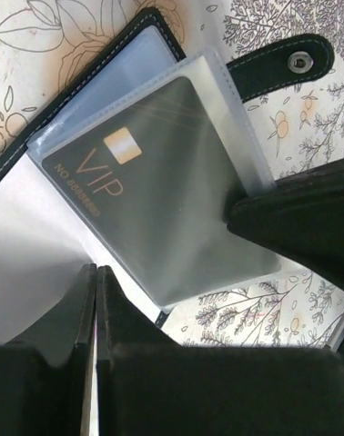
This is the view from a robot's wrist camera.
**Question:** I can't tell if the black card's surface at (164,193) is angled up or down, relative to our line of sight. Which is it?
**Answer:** Down

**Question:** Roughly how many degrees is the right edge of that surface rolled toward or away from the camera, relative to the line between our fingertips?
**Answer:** Toward by 7°

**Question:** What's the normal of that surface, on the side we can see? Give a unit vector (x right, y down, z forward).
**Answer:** [0.01, 0.61, -0.79]

